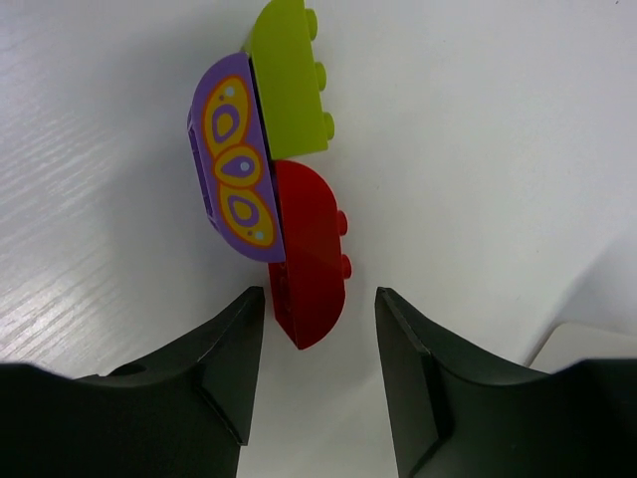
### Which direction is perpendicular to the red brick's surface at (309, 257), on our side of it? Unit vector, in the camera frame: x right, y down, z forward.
[0.32, 0.20, -0.93]

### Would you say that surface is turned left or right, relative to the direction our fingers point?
Right.

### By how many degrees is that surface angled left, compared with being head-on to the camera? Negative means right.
-18

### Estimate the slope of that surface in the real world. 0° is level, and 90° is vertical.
4°.

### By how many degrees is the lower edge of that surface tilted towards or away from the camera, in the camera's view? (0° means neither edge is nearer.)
Away from the camera by 15°.

